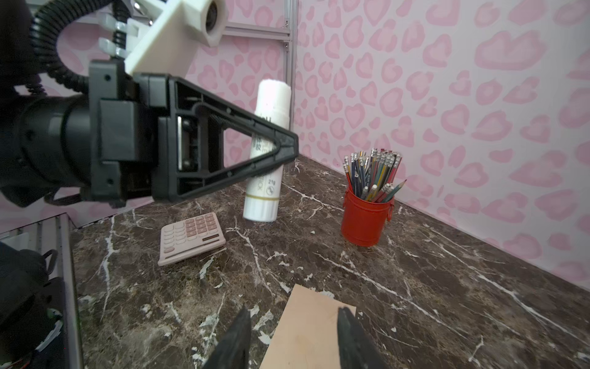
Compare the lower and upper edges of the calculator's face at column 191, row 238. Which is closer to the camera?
Lower.

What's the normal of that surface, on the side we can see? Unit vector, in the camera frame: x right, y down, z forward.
x=-0.01, y=-0.91, z=-0.42

